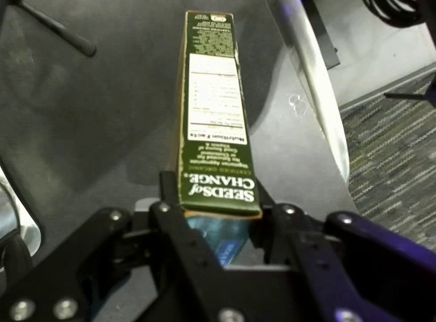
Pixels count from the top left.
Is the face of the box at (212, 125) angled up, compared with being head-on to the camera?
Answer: Yes
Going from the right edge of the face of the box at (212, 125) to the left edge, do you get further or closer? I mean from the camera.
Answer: Closer
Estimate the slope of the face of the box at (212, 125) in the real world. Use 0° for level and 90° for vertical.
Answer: 54 degrees
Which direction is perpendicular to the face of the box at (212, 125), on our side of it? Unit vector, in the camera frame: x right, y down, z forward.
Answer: x=0.17, y=-0.65, z=-0.74
